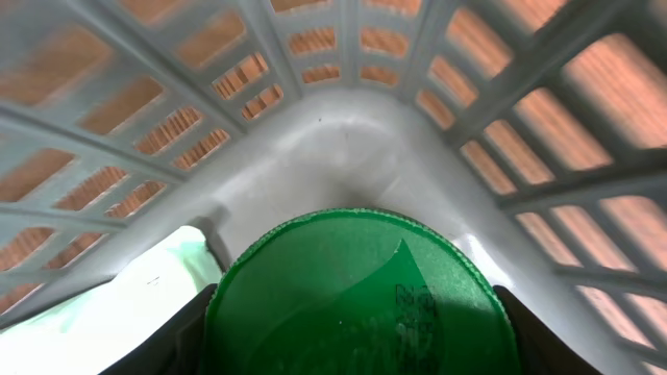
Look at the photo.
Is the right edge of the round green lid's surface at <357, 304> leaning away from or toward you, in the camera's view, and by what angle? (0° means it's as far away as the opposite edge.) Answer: 1° toward
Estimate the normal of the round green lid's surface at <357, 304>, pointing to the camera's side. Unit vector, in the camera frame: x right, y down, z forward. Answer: x=-0.08, y=-0.25, z=-0.96
